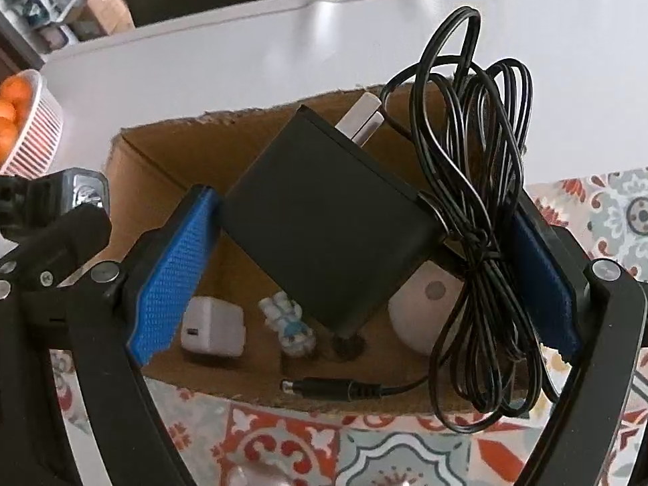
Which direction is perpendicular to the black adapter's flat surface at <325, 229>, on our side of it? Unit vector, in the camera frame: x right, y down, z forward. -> (-0.30, 0.04, -0.95)
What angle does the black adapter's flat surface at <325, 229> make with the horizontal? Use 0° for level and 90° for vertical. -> 20 degrees
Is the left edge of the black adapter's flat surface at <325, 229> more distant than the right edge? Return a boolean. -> true
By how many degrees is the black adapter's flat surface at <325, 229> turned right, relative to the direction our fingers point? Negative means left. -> -17
